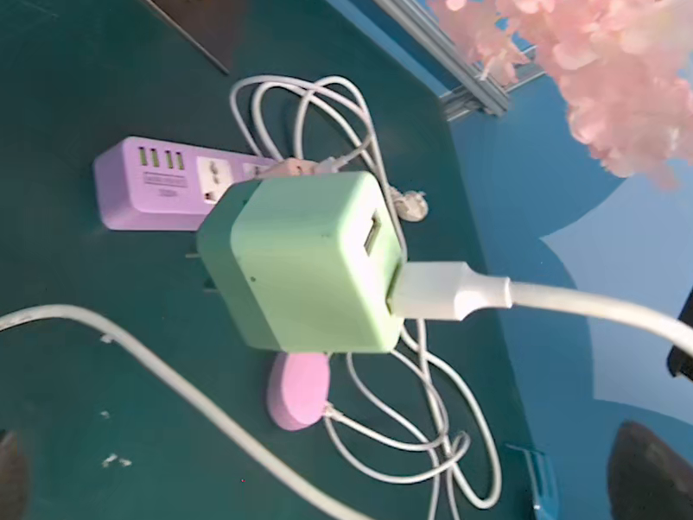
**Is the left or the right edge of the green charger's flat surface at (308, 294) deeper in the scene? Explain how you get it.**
Normal (right, down, forward): [-0.22, 0.70, -0.68]
Result: The left edge.

